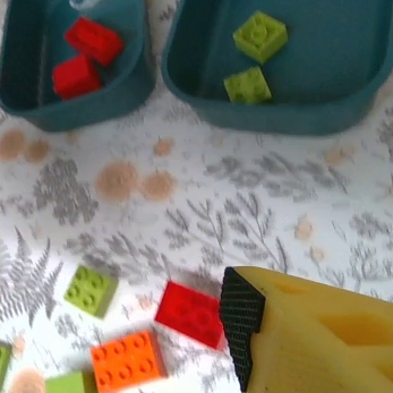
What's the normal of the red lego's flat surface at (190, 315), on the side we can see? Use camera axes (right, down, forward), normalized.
[-0.30, -0.34, -0.89]
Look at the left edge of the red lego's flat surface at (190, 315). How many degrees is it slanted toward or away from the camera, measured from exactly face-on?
18 degrees away.
